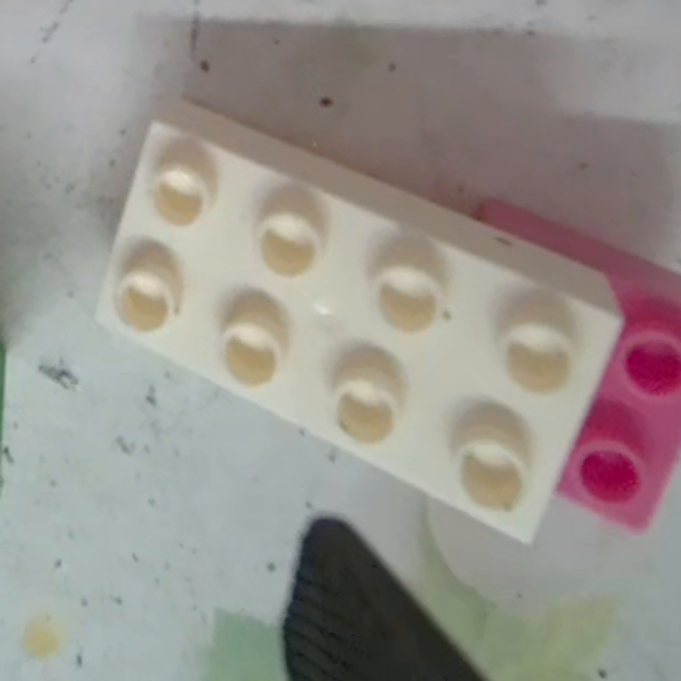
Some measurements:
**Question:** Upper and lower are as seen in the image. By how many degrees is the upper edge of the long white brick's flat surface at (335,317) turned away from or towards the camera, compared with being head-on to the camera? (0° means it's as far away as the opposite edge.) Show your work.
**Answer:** Normal (right, down, forward): x=-0.11, y=0.33, z=-0.94
Result: Towards the camera by 18°

